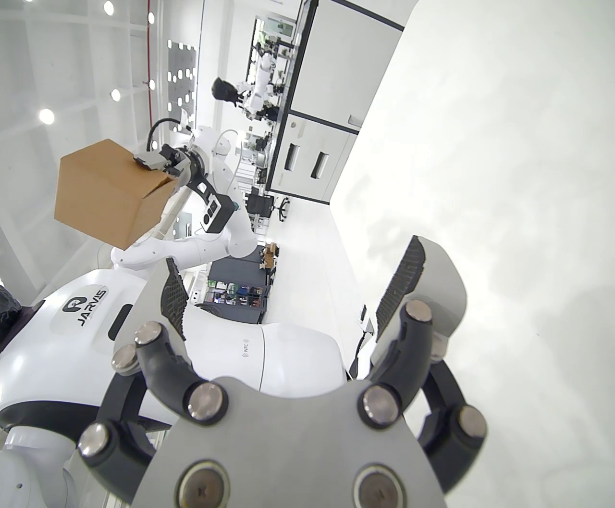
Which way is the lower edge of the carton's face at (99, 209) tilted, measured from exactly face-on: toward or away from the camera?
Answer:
away
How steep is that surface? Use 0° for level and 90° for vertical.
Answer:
86 degrees
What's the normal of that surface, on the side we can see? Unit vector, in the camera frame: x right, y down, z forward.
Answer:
x=0.08, y=0.61, z=-0.79
